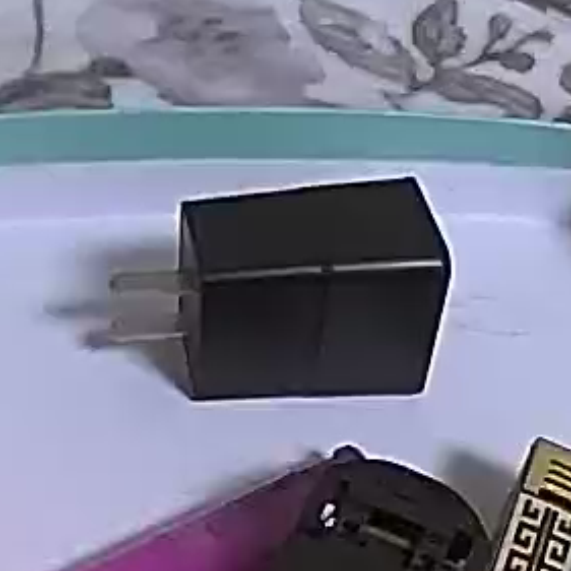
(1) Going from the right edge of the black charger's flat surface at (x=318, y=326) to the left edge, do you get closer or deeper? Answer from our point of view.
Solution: closer
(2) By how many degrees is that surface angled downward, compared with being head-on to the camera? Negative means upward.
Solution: 44
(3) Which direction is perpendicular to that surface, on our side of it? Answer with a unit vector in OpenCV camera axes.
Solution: [0.14, 0.66, -0.74]
